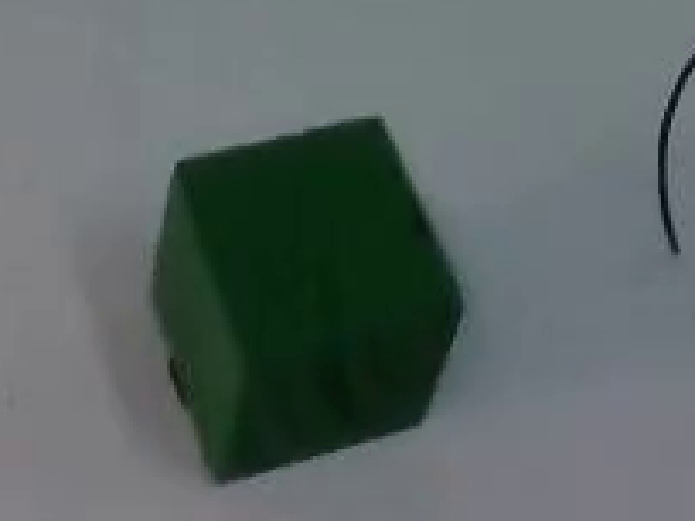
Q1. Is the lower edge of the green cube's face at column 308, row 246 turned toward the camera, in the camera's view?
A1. Yes

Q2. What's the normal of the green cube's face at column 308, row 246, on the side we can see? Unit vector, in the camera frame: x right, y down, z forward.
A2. [0.12, -0.54, -0.83]

